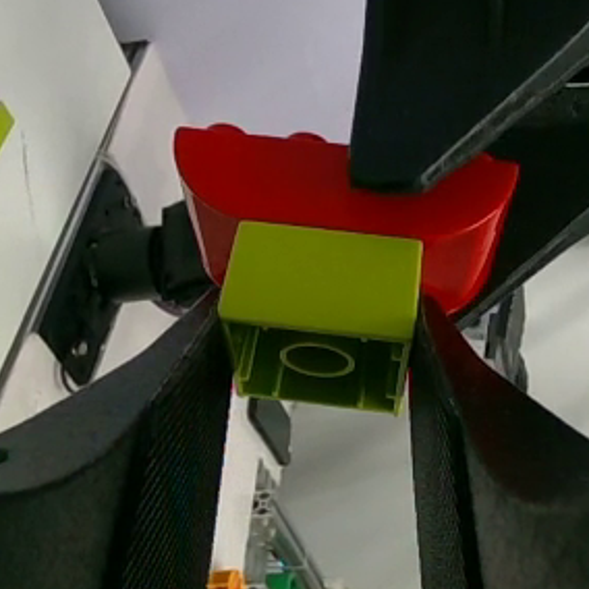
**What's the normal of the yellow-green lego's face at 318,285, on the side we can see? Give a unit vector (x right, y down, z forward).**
(-0.05, -0.42, -0.91)

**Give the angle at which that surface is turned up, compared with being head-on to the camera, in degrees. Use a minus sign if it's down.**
25

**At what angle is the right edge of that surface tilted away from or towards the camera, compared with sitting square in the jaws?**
1 degree away

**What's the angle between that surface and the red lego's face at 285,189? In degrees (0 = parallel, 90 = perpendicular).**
3 degrees

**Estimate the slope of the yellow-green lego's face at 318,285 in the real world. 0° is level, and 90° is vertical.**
76 degrees

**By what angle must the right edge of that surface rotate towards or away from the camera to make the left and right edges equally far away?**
turn it 2 degrees away from the camera

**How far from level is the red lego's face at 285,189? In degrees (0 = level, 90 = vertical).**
79 degrees

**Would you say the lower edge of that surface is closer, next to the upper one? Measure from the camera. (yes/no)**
yes

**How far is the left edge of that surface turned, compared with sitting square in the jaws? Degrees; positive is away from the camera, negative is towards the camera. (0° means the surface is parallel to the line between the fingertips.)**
2

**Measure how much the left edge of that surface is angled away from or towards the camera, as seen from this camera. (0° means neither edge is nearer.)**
7 degrees away

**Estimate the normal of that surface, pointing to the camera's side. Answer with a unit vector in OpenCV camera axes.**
(-0.09, -0.41, -0.91)

